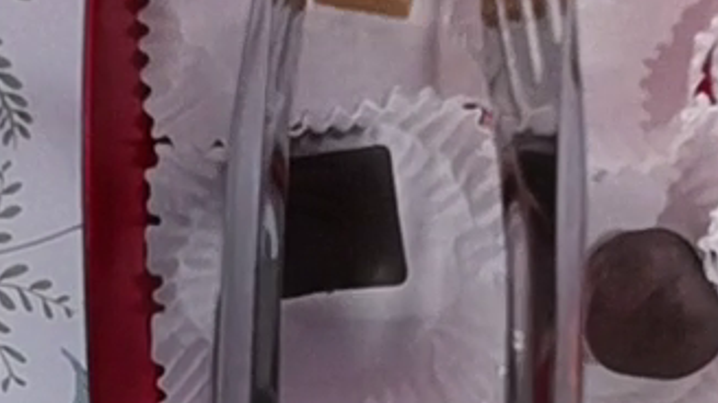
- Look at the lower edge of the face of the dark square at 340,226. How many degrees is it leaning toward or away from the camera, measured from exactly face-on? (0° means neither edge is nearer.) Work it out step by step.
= Normal (right, down, forward): x=0.12, y=0.03, z=-0.99
Result: 4° away from the camera
